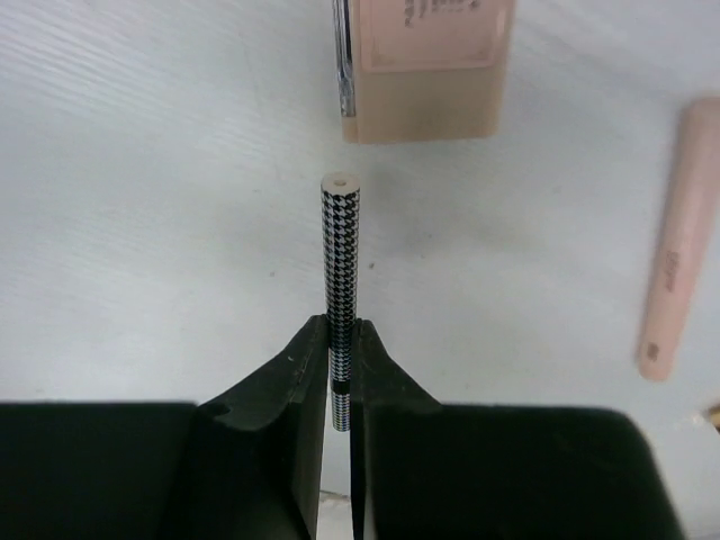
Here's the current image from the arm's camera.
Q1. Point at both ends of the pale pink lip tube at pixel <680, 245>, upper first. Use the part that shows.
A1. <707, 98> and <656, 380>

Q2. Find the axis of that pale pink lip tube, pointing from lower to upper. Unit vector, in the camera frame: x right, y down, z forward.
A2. x=-0.31, y=-0.73, z=-0.60

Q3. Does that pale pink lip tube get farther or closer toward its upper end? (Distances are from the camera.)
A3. closer

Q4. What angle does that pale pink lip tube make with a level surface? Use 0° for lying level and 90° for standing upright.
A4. 1 degree

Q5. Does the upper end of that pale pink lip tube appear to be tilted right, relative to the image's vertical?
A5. yes

